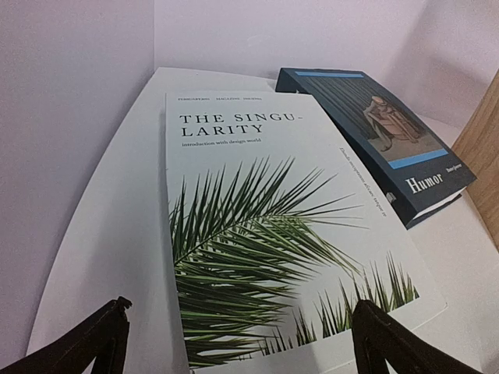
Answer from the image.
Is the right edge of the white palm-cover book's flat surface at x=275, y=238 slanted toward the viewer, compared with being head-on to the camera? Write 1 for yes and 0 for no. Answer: 0
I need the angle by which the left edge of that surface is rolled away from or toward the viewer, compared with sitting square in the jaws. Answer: 7 degrees toward
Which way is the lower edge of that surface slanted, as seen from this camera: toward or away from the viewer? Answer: Toward
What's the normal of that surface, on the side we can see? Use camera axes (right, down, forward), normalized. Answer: x=0.15, y=-0.67, z=-0.73
